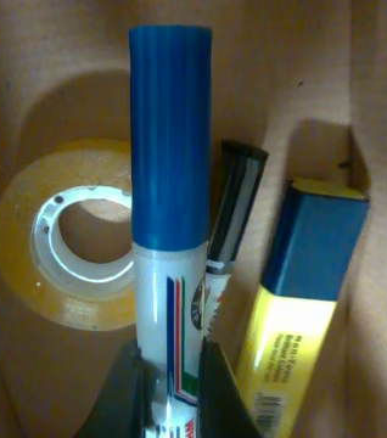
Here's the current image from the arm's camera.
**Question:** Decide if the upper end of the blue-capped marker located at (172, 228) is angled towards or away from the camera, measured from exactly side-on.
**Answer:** towards

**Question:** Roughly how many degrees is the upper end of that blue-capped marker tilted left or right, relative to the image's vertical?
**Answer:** 0°

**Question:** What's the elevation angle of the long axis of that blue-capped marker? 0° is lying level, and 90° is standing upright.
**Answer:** 7°

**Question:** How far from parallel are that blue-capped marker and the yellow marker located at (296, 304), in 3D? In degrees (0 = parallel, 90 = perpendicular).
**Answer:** 12°

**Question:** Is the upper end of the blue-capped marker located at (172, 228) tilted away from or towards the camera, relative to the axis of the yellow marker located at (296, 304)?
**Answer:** away

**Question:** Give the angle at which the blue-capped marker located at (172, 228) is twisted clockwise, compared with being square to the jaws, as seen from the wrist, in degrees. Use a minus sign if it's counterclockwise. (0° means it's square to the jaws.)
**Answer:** 0

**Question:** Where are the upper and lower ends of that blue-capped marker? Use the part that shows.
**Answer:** (173, 25) and (170, 436)

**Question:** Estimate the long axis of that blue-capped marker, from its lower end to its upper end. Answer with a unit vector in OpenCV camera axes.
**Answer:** [0.02, -0.98, -0.22]

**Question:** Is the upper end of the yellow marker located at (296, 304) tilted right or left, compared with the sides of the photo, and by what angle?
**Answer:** right by 16°

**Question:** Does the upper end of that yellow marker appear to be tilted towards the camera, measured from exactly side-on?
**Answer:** yes

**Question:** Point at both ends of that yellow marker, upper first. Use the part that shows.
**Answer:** (330, 183) and (259, 433)

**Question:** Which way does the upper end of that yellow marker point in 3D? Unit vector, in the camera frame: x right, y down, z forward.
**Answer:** [0.14, -0.92, -0.38]

